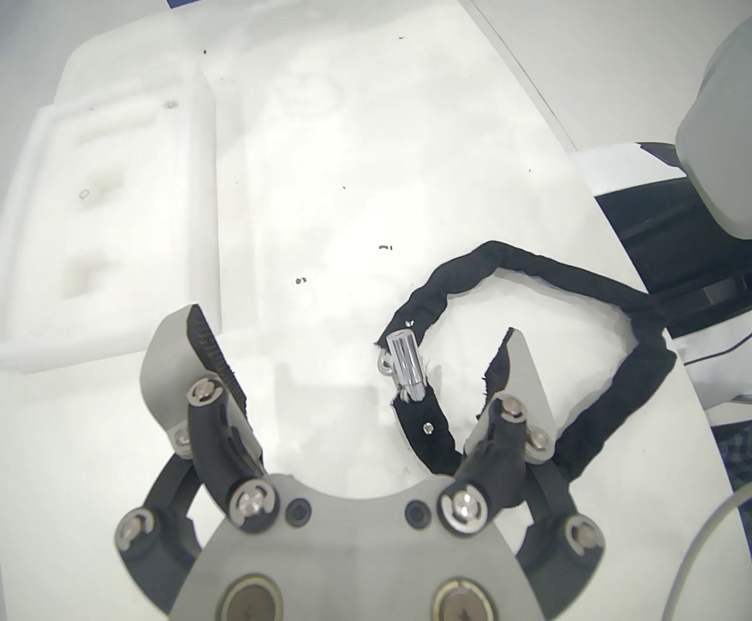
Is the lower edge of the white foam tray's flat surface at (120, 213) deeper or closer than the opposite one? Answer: closer
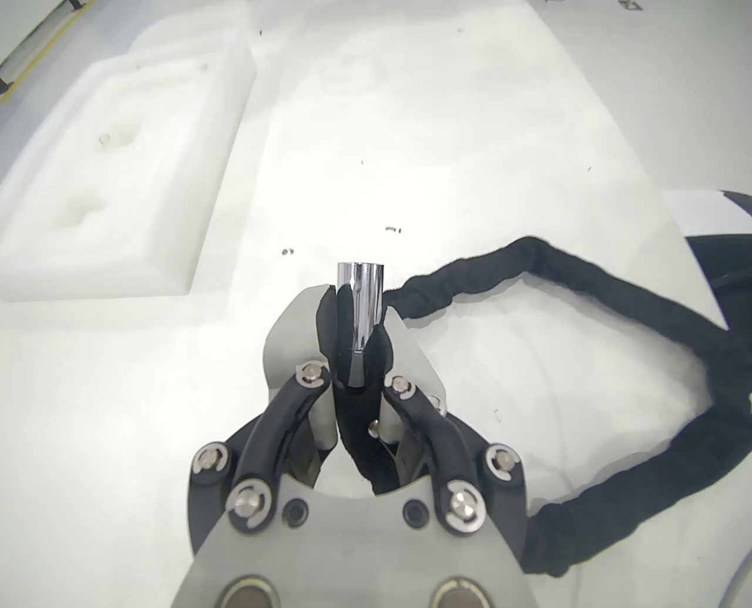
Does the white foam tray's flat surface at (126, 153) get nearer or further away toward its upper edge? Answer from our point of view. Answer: further away
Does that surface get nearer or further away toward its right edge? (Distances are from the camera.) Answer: nearer
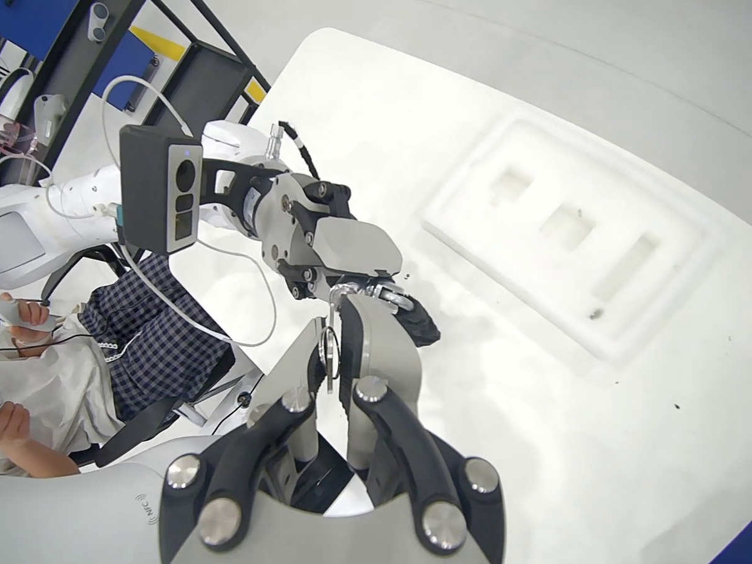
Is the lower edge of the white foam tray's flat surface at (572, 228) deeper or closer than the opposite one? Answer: closer
